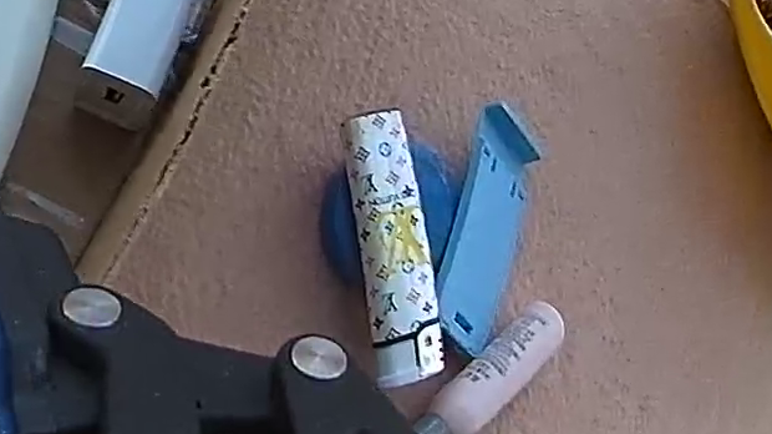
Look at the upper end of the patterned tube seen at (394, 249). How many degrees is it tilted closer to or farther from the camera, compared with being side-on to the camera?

Farther by 5 degrees

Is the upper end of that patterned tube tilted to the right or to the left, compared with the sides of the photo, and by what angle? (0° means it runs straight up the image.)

Left by 9 degrees

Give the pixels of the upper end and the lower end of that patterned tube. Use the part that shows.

(367, 112) and (410, 386)

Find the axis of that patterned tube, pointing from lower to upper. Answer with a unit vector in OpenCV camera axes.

(-0.24, -0.96, 0.13)

